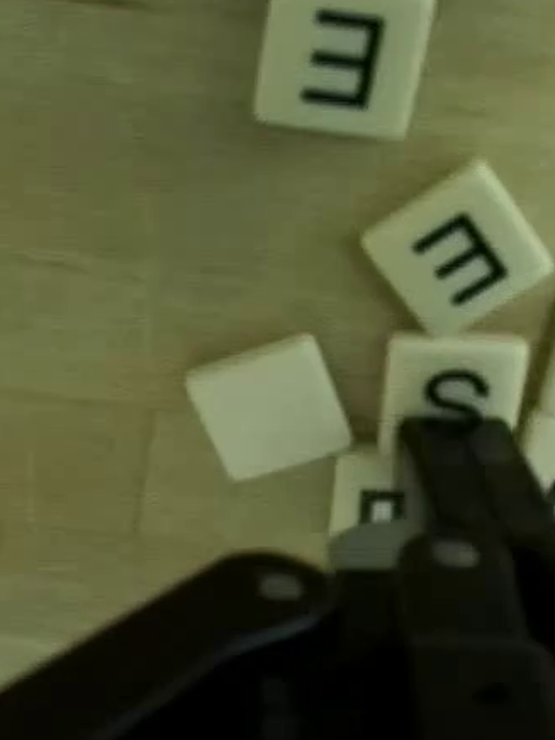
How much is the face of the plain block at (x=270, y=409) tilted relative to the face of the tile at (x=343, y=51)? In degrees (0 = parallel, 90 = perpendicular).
2°
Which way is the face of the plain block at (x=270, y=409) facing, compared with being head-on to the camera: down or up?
down
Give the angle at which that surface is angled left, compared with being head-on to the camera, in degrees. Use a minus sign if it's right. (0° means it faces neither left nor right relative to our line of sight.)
-4
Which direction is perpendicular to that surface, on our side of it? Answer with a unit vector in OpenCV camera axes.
[0.06, 0.49, -0.87]
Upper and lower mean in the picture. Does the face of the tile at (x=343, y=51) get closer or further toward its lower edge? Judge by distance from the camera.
further
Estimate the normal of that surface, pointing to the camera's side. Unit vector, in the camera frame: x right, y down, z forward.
[0.03, 0.51, -0.86]
